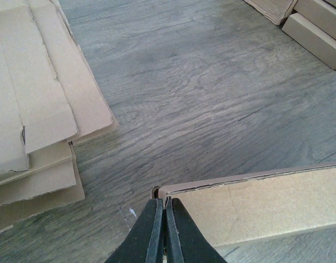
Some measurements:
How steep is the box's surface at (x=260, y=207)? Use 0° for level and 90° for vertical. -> 11°.
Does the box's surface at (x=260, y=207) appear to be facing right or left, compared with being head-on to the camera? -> Right.
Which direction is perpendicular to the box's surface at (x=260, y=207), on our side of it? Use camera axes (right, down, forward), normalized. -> x=0.17, y=-0.36, z=-0.92
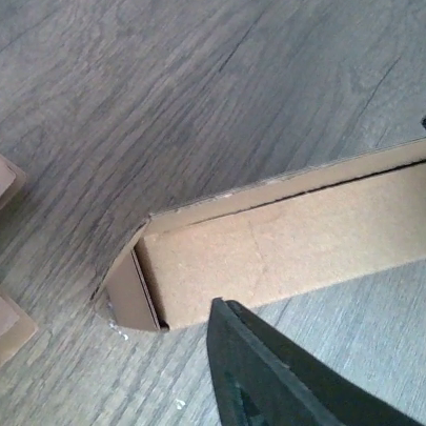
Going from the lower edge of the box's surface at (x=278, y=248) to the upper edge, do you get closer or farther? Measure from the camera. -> Farther.
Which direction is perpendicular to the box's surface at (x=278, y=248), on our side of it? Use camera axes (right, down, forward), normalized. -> x=0.30, y=-0.23, z=-0.93
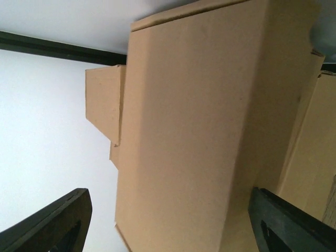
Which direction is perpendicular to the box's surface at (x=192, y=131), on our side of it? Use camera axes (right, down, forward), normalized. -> x=-0.82, y=0.03, z=-0.56
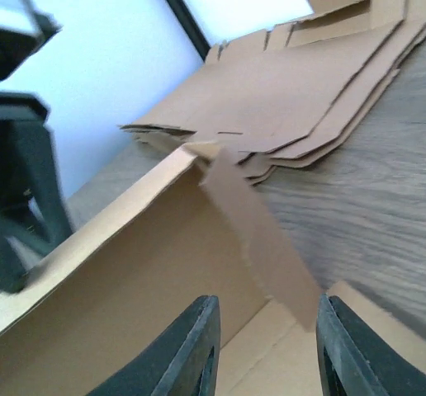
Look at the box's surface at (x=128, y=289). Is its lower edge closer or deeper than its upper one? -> Deeper.
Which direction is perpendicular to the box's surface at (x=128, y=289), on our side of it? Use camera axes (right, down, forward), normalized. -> x=0.40, y=0.34, z=-0.85
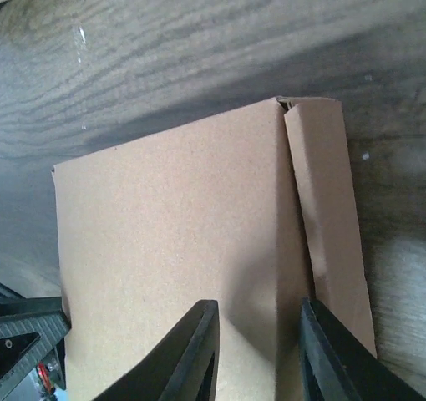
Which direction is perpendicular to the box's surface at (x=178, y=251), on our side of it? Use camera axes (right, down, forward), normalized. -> x=-0.75, y=0.03, z=-0.66
